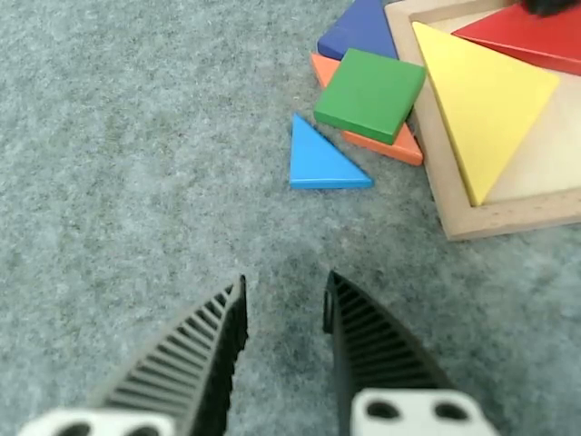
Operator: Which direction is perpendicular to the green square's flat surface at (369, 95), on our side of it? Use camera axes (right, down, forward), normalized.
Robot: [-0.13, -0.34, -0.93]
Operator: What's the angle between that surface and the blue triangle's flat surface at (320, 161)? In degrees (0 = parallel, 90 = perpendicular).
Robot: 6°.
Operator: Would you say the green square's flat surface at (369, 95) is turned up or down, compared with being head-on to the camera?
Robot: Up.
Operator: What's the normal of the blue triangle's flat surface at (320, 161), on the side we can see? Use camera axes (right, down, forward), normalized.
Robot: [-0.10, -0.43, -0.90]
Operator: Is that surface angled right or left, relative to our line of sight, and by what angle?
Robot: Left by 2°.
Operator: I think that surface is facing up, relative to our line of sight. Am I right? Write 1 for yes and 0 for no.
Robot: 1
